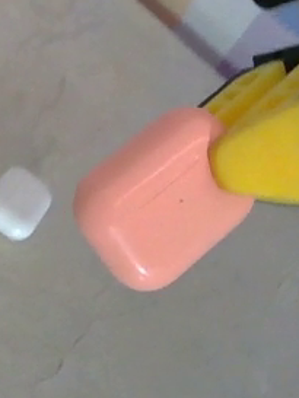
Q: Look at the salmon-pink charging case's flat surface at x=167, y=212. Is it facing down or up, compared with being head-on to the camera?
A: Down.
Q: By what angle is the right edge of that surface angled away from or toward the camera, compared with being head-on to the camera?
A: Away by 27°.
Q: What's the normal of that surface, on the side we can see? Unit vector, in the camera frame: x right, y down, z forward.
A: x=0.42, y=0.17, z=-0.89
